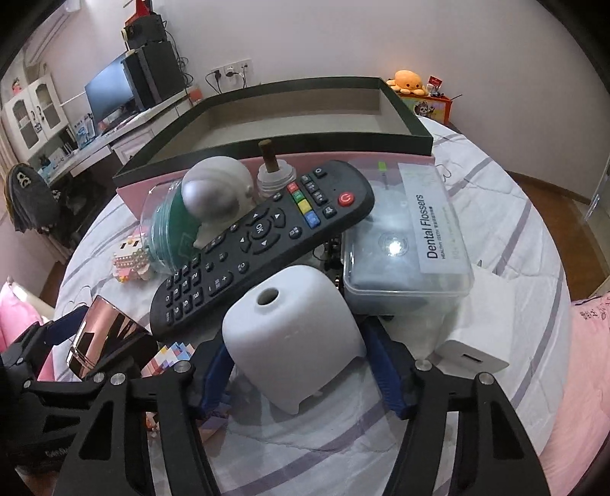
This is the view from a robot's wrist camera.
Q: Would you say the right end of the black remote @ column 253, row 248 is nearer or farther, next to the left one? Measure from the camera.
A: Nearer
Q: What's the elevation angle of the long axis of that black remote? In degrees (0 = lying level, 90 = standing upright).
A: 19 degrees
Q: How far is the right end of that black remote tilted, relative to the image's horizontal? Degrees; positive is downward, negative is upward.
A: -35
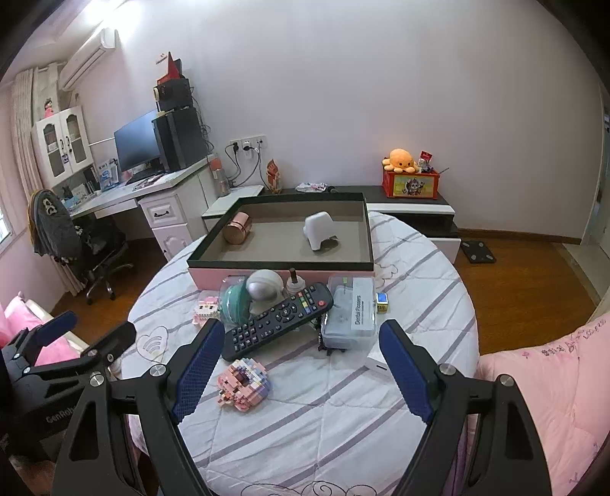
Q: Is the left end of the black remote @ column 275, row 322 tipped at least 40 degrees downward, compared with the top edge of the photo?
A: No
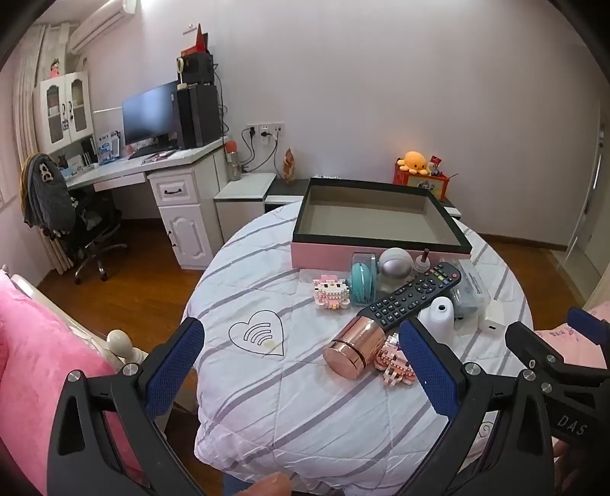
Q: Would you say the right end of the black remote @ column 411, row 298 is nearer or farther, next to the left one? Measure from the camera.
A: Farther
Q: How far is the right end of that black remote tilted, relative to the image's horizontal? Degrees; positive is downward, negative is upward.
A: -33
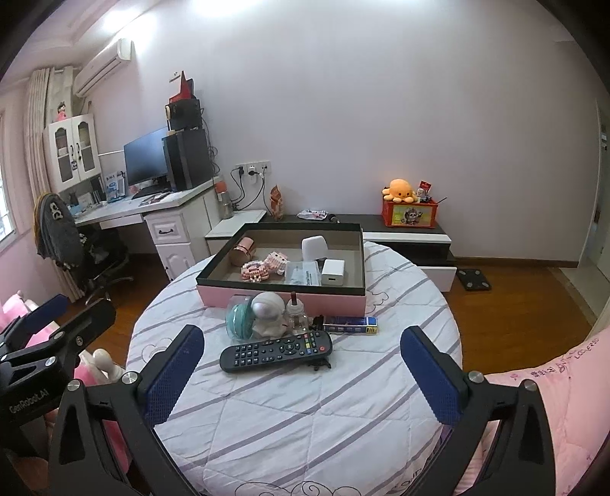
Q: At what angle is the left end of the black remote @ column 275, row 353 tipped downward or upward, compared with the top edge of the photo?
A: Down by 10 degrees
